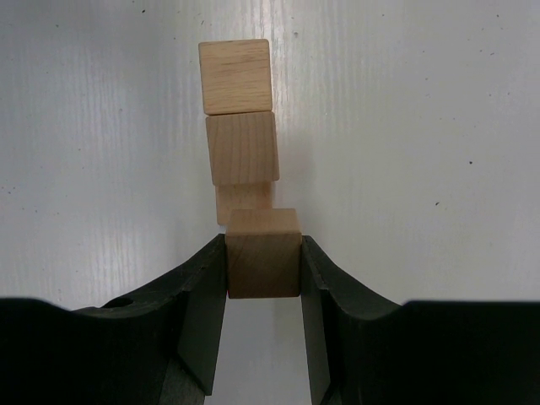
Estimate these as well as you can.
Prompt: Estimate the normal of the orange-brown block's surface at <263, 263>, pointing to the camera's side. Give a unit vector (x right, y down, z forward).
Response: (0.03, 0.28, -0.96)

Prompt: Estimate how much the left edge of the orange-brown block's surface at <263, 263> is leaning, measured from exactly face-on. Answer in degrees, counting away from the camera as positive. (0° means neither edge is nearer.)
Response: -1

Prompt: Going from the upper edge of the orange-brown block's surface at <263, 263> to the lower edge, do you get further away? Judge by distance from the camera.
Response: yes

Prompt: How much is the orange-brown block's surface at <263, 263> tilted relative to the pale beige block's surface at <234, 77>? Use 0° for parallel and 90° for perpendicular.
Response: 7°

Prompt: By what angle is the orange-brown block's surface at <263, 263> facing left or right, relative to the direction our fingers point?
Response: right by 4°

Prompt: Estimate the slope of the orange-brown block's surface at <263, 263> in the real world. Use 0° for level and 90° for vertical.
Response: 7°

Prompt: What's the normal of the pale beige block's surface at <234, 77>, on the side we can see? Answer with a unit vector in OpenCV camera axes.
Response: (0.03, 0.17, -0.99)

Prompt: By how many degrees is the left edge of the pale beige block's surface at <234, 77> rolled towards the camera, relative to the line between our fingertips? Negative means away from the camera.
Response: 3

